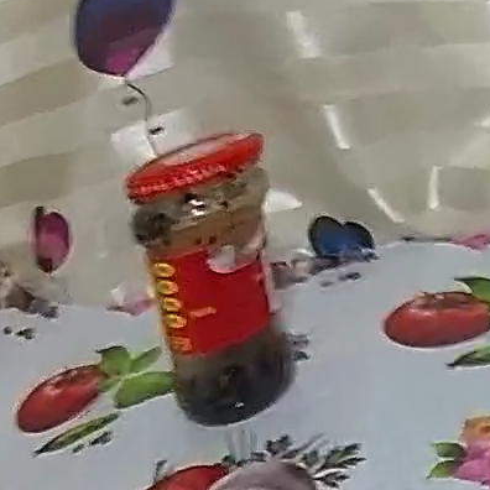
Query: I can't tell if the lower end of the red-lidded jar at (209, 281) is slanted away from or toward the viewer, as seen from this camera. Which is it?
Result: Away
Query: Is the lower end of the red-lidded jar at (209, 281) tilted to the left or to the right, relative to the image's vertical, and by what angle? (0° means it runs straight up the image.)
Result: 9° right
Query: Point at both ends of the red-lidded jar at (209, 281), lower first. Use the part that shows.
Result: (238, 421) and (192, 141)
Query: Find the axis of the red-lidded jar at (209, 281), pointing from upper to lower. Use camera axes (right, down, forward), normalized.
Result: x=0.19, y=0.93, z=0.32
